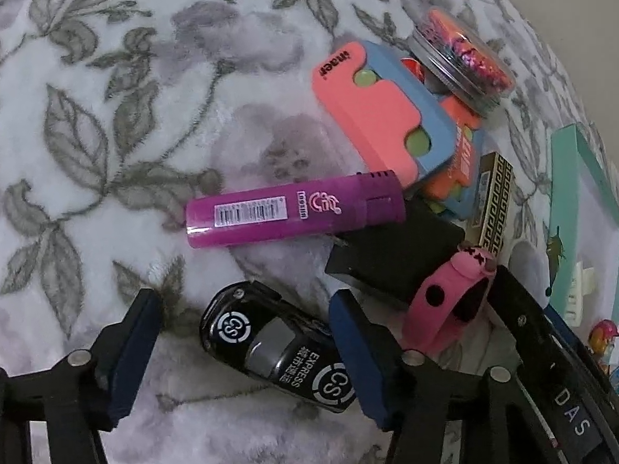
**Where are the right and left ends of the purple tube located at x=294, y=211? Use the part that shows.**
x=403, y=194 and x=186, y=227

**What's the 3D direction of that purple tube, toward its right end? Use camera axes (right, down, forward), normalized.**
x=0.99, y=-0.14, z=-0.03

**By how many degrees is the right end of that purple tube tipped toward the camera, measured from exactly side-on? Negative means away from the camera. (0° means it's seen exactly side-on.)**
4

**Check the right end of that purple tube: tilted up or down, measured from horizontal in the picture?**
Up

